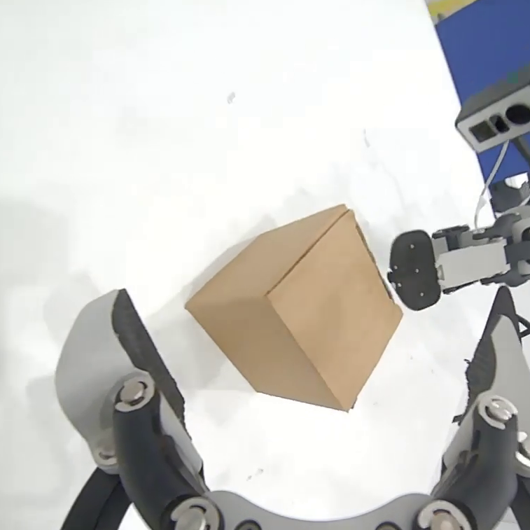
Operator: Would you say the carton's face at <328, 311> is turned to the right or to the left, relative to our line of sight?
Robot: right
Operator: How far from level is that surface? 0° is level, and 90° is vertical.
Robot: 0 deg
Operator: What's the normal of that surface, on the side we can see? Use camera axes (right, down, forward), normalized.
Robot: [0.61, -0.13, -0.78]
